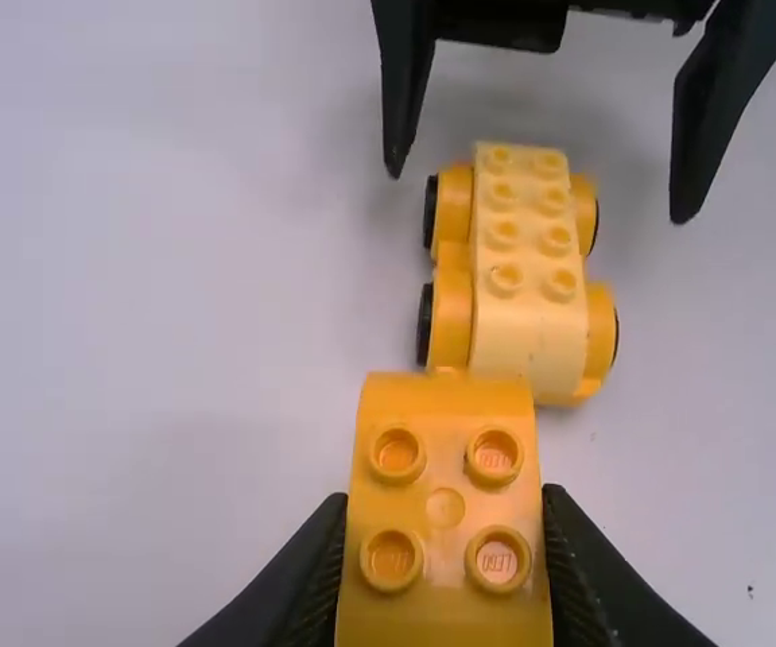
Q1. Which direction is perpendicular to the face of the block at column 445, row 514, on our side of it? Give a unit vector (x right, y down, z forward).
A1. x=-0.08, y=-0.55, z=-0.83

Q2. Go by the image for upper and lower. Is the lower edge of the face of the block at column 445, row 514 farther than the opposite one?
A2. no

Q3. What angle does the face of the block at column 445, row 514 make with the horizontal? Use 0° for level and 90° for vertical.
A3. 6°

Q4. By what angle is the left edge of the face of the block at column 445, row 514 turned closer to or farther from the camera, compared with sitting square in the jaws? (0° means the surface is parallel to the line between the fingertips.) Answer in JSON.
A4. {"direction": "closer", "degrees": 1}

